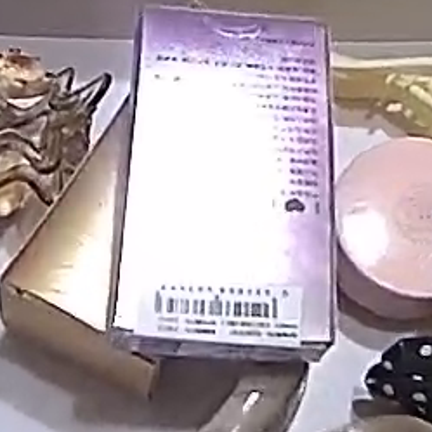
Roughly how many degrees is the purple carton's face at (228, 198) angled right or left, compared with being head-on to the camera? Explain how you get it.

Normal (right, down, forward): (0.18, -0.40, -0.90)
Result: 12 degrees right

